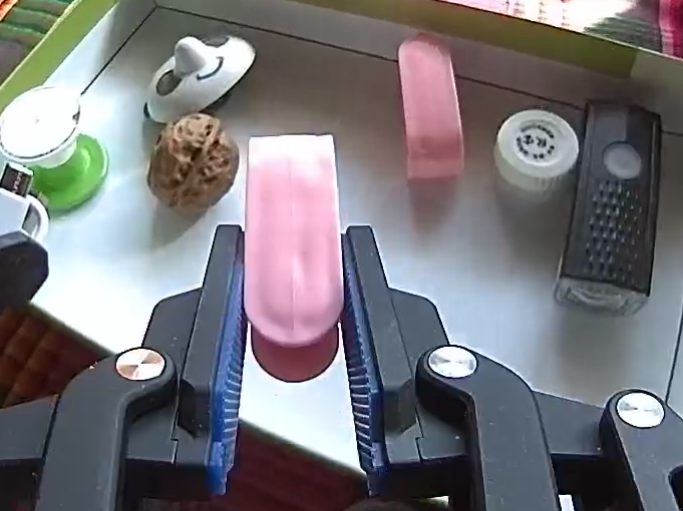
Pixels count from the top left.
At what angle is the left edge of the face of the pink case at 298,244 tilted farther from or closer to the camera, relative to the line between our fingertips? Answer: 6 deg farther from the camera
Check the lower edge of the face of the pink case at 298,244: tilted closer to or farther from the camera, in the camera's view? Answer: closer to the camera
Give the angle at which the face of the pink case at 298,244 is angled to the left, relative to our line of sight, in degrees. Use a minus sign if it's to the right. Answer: 5
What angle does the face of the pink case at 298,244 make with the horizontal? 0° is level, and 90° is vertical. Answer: 4 deg
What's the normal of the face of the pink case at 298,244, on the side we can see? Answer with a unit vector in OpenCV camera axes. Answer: x=-0.02, y=-0.38, z=-0.92
